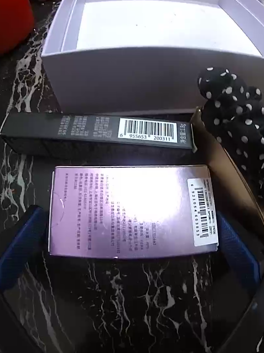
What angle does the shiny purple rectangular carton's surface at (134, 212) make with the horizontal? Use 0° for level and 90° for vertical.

2°.

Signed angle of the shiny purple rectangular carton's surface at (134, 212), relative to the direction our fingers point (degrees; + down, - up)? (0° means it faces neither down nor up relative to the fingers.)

-42

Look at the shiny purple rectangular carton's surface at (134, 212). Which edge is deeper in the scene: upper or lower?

Upper.

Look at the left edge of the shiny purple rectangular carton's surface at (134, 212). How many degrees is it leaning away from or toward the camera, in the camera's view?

Toward by 2°.

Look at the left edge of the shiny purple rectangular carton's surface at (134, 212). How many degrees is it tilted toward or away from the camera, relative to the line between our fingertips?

Away by 1°.

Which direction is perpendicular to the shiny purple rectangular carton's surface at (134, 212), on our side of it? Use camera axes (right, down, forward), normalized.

[0.02, -0.32, -0.95]

